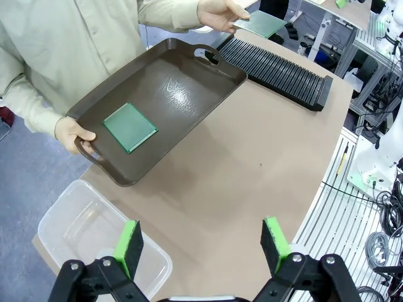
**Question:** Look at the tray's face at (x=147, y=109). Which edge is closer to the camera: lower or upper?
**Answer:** lower

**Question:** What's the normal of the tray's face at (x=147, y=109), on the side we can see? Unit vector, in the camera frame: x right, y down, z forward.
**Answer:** [-0.07, -0.43, -0.90]

